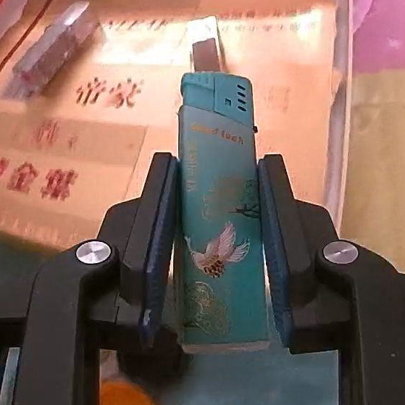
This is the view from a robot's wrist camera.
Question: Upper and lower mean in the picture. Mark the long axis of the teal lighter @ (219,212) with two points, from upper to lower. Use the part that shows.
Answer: (216,71) and (222,350)

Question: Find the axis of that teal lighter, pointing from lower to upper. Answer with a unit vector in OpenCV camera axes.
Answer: x=0.00, y=-0.96, z=0.29

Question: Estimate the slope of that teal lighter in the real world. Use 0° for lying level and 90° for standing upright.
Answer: 10°

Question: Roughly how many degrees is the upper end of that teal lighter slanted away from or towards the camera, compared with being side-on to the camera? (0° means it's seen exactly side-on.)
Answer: 17° away from the camera

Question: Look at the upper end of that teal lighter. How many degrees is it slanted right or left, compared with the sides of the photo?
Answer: 1° left

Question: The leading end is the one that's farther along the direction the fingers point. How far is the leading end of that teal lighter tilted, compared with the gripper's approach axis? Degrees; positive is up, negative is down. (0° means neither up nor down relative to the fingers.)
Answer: 39

